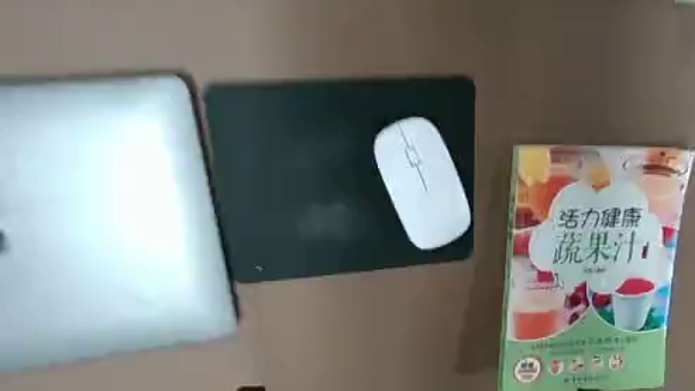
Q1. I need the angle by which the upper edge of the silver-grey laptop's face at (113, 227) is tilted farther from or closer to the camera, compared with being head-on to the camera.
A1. 21° closer

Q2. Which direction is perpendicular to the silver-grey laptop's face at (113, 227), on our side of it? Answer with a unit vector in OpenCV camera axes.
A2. (0.09, 0.29, -0.95)

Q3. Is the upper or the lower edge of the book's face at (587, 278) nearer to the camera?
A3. Upper

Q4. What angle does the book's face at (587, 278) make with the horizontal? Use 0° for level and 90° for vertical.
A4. 6°

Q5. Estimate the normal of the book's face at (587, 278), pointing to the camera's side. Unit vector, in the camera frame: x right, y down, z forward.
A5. (0.05, 0.19, -0.98)

